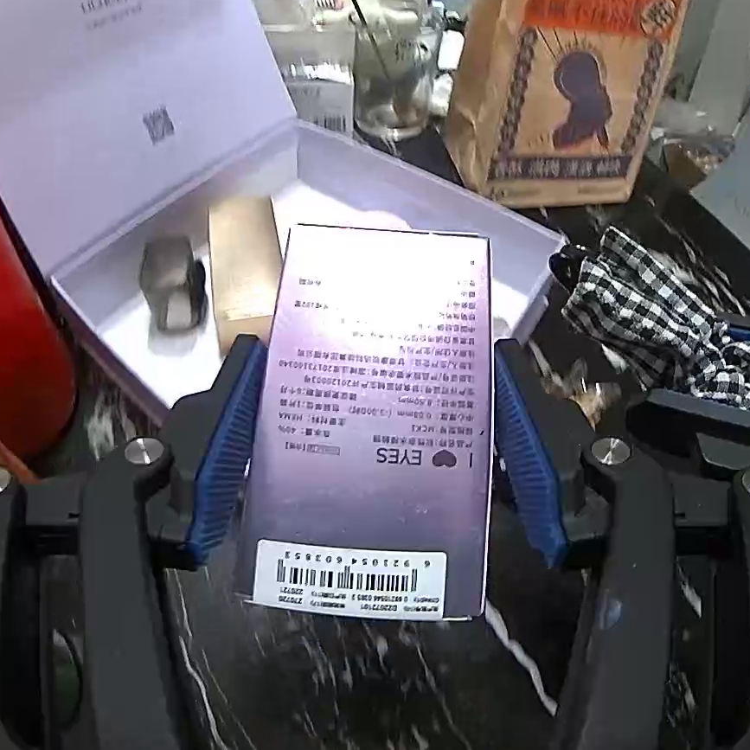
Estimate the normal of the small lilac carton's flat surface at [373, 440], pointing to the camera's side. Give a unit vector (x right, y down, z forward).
x=0.02, y=-0.27, z=-0.96
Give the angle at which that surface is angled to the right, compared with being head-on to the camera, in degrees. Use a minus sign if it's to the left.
1
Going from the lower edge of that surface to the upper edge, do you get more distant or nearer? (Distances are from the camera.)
more distant
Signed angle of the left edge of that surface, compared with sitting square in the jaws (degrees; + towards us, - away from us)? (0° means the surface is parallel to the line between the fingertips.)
0
